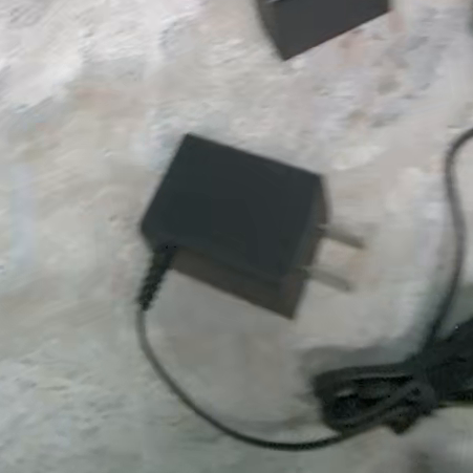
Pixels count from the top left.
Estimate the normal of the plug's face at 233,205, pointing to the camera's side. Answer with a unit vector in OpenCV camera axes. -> [-0.18, -0.43, -0.89]
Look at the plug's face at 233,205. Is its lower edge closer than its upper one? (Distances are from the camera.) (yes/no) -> Yes.
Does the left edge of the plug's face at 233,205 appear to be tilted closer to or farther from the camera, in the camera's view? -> Farther.
